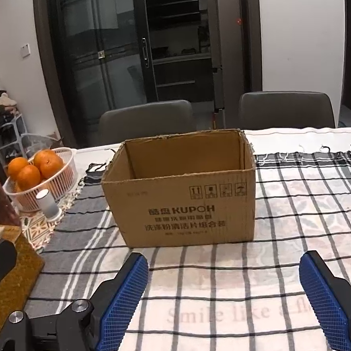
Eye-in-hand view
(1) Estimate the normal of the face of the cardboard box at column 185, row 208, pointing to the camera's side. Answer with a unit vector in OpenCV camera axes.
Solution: x=-0.10, y=0.56, z=-0.82
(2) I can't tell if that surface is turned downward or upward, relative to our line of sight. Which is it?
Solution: Down
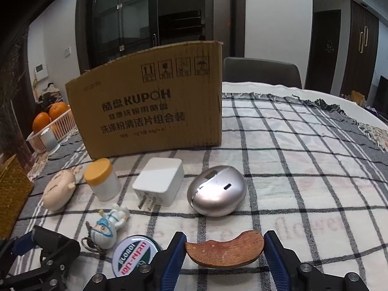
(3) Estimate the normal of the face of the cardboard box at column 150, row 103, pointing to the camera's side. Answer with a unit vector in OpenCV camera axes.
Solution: x=-0.06, y=0.56, z=-0.82
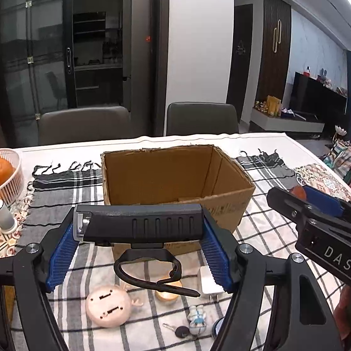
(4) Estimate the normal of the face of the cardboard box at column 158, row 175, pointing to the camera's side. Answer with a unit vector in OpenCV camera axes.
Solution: x=0.33, y=0.59, z=-0.74
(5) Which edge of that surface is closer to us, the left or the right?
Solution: Left
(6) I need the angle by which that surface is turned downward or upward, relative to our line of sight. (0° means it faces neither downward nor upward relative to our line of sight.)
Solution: Down by 38 degrees
